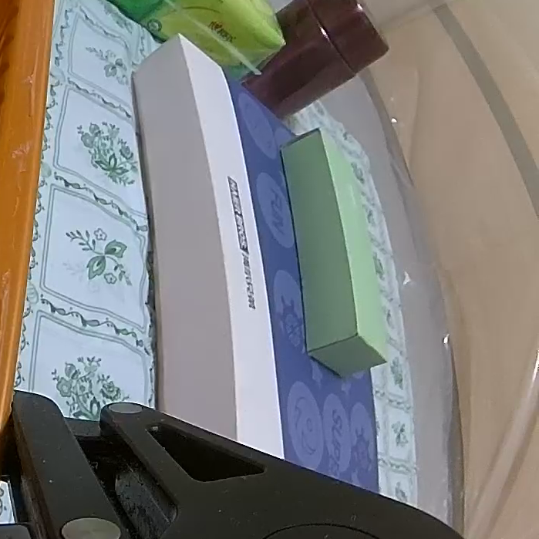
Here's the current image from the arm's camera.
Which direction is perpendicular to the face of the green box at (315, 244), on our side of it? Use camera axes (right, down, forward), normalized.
(-0.46, -0.38, -0.80)

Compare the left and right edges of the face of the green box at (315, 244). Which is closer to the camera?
the right edge

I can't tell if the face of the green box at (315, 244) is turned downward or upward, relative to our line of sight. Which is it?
upward

